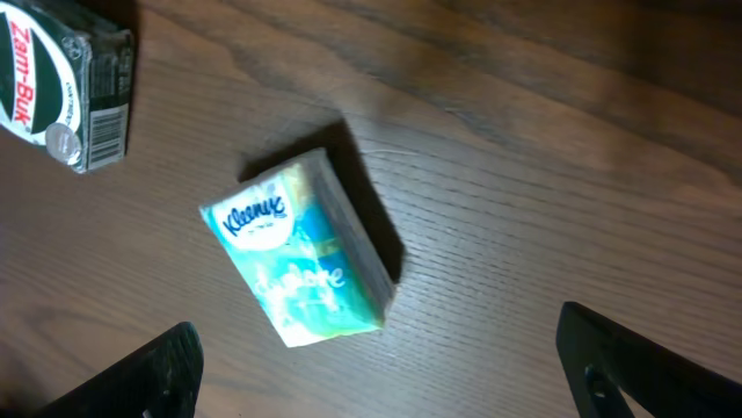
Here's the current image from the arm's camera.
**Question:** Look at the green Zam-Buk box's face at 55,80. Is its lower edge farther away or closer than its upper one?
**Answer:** farther away

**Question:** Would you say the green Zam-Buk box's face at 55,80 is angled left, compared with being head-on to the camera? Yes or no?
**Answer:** yes

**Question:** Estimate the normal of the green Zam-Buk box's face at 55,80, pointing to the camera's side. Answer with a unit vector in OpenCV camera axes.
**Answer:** (-0.23, 0.45, -0.86)

